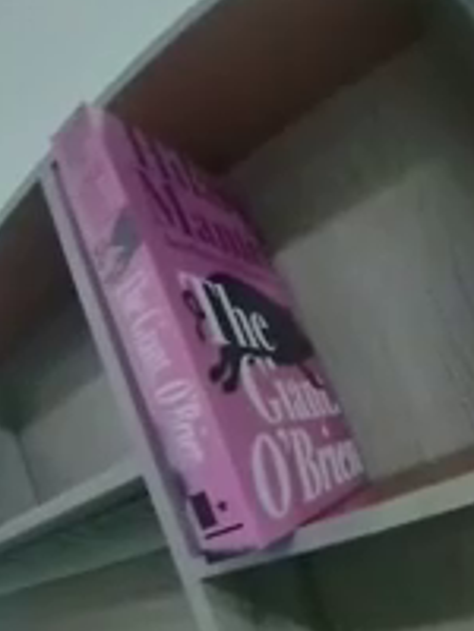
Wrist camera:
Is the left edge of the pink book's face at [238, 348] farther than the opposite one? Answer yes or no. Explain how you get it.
Normal (right, down, forward): x=0.78, y=-0.49, z=-0.38
Result: No.
